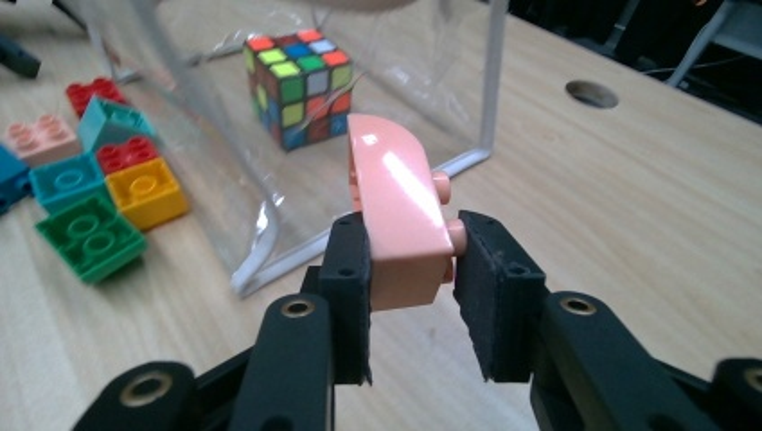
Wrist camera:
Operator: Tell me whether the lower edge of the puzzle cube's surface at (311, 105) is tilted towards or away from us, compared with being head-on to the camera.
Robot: Away.
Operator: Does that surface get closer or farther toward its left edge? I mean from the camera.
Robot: Closer.
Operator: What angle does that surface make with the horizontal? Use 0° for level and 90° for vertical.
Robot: 89 degrees.
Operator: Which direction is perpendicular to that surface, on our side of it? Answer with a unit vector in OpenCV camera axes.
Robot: [0.52, 0.66, -0.54]
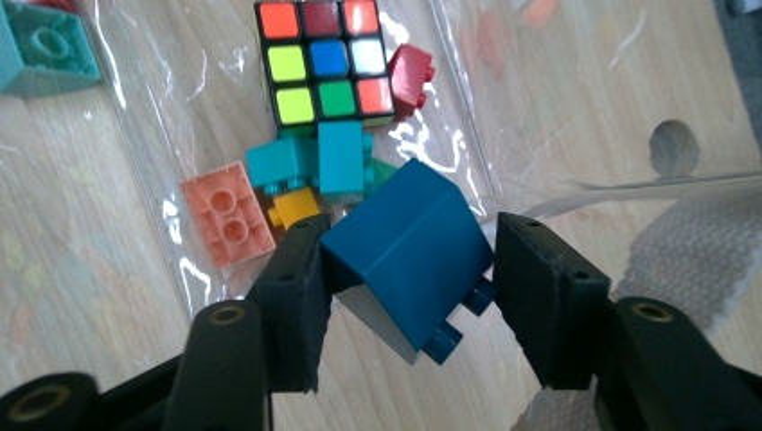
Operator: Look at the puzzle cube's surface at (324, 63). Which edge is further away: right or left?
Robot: Right.
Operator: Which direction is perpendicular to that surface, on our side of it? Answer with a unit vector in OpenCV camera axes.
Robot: [0.27, -0.01, -0.96]
